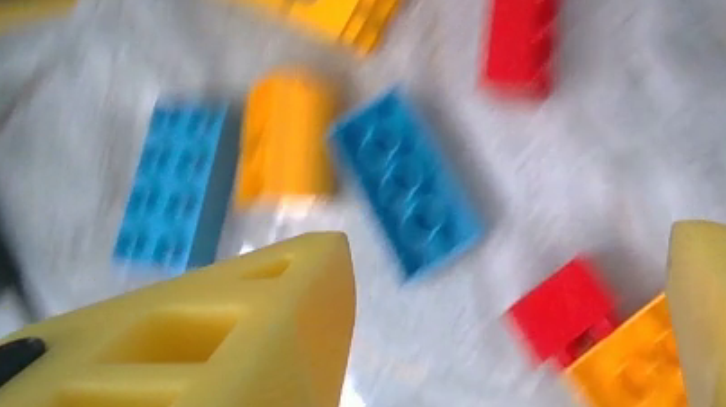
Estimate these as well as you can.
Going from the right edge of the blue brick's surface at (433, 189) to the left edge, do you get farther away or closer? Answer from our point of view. Farther away
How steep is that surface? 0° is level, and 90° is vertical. 6°
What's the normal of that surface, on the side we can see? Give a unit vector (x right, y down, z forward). (-0.42, -0.04, -0.91)
